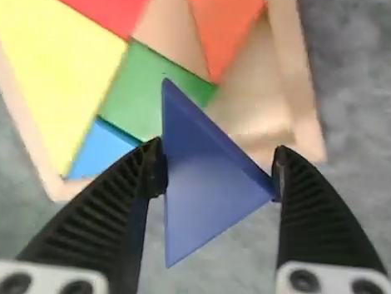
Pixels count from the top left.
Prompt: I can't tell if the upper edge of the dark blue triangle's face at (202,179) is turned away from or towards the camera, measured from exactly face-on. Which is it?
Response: towards

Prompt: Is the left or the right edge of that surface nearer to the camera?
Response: right

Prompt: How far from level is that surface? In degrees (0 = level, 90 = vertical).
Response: 5 degrees

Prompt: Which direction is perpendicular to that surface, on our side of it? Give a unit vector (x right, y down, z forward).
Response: (-0.27, 0.42, -0.87)

